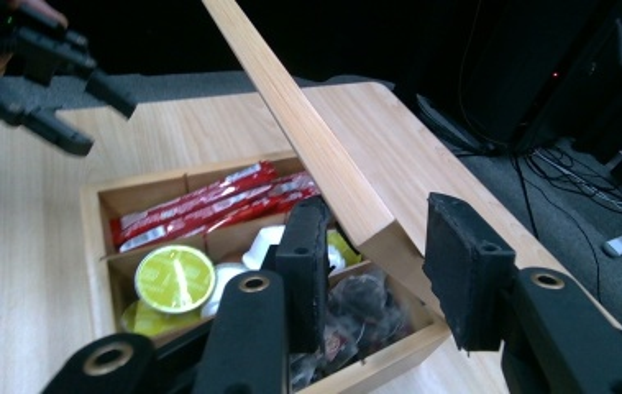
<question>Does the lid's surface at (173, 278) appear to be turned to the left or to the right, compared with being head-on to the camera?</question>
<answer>To the right.</answer>
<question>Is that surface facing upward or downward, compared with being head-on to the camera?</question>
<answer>Upward.</answer>
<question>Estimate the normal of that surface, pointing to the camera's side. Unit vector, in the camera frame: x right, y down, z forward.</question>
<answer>x=0.42, y=-0.56, z=-0.71</answer>
